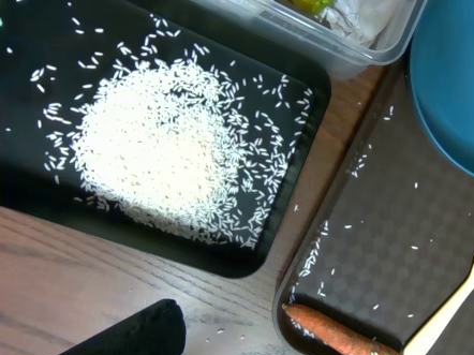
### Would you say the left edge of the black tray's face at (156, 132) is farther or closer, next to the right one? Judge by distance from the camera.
Farther.

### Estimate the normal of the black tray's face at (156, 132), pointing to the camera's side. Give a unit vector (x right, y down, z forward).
x=-0.09, y=0.02, z=-1.00

